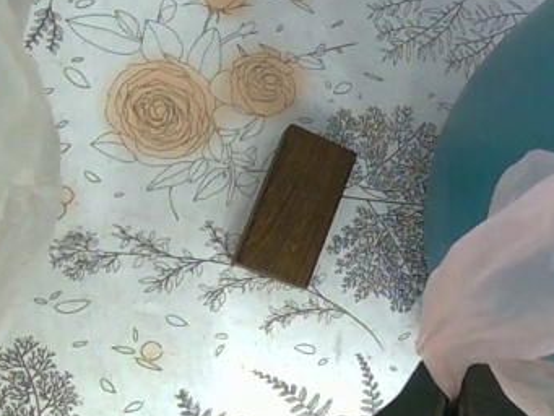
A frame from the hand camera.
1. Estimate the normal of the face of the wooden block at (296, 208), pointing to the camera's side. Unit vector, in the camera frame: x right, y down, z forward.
[0.15, -0.11, -0.98]
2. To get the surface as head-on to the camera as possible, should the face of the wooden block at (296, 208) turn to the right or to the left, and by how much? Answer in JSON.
{"turn": "left", "degrees": 10}
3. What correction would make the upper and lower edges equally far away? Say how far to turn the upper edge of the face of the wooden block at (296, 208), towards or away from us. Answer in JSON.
{"turn": "towards", "degrees": 6}
